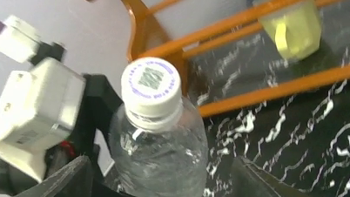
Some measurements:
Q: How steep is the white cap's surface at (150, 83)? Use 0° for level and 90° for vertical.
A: 42°
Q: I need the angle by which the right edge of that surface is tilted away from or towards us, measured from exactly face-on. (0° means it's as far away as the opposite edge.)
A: Away by 4°
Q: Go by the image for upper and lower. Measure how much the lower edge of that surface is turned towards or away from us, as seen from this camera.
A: Towards by 29°
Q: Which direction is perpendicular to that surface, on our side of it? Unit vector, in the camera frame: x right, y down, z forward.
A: x=0.13, y=-0.45, z=-0.89
